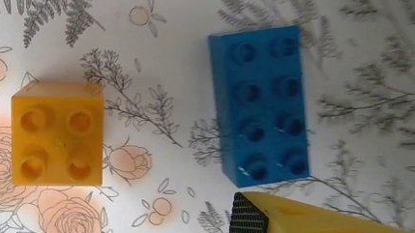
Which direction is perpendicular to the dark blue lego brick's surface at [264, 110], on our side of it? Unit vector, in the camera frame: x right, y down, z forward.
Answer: x=0.26, y=0.20, z=-0.95
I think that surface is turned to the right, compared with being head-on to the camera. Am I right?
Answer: Yes.
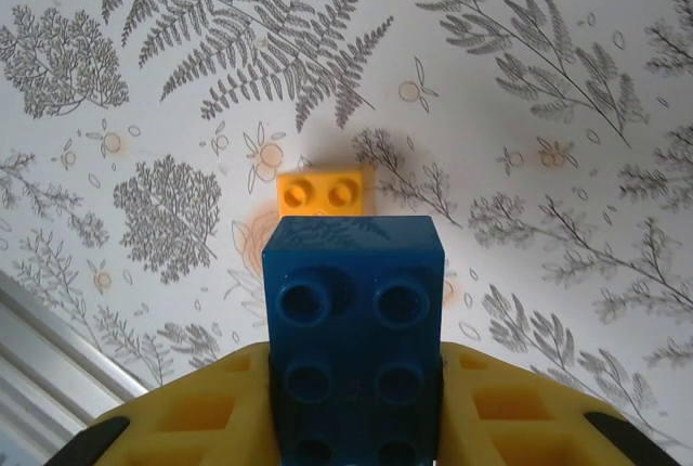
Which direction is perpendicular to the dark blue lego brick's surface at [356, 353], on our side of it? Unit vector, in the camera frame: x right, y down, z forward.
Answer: x=-0.09, y=0.21, z=-0.97
